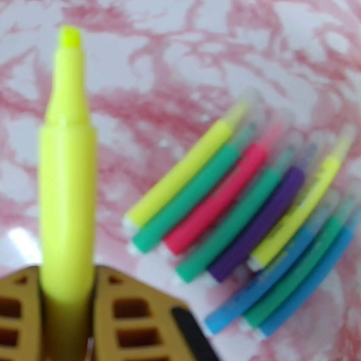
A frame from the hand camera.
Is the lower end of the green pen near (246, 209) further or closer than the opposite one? closer
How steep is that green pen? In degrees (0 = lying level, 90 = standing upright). 2°
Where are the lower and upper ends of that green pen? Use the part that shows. (180, 277) and (300, 134)
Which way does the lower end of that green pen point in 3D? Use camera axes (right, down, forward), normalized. (-0.70, 0.70, -0.12)
